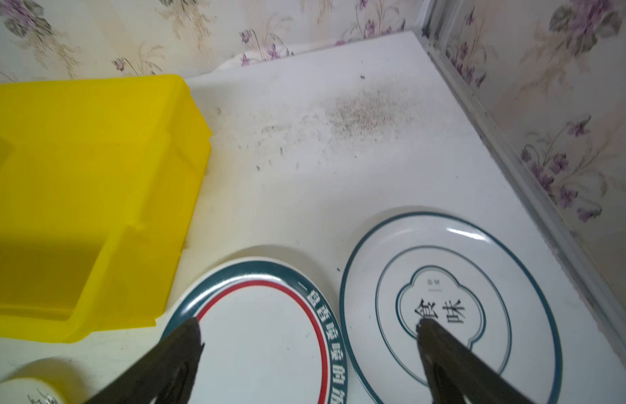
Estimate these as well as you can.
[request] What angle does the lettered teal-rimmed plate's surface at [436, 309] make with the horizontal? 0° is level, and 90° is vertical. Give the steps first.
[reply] Normal (right, down, forward): (-0.07, -0.43, -0.90)
Up: (-0.06, -0.43, -0.90)
Result: 1°
